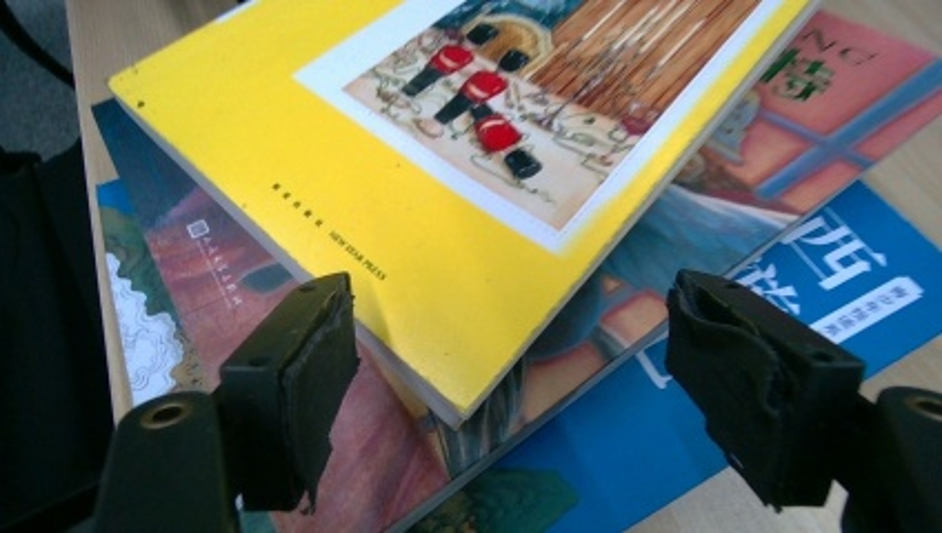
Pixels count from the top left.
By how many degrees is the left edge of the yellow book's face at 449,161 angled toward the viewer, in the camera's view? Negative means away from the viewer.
-4
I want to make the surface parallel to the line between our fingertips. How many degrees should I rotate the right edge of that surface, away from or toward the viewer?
Turn it away from the viewer by 2 degrees.
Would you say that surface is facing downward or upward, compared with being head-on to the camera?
Upward.
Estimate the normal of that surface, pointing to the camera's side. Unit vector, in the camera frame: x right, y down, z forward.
(-0.02, -0.45, -0.89)
